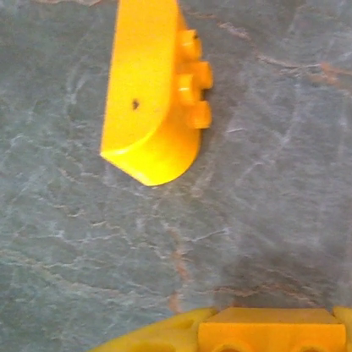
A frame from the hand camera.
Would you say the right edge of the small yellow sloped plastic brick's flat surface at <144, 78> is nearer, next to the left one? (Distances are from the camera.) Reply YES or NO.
YES

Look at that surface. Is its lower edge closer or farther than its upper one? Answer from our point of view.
Closer.

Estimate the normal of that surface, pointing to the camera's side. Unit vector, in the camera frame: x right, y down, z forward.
[-0.32, -0.29, -0.90]

